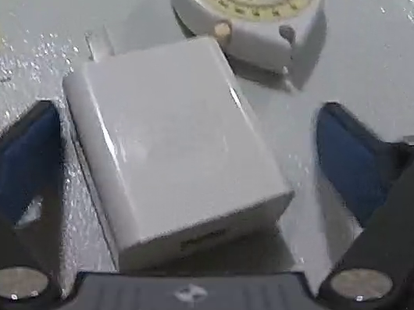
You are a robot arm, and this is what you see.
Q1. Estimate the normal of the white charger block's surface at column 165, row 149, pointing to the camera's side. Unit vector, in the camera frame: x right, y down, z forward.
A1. x=0.12, y=-0.41, z=-0.91

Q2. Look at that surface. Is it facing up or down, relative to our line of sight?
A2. Up

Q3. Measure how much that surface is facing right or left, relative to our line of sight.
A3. 4° right

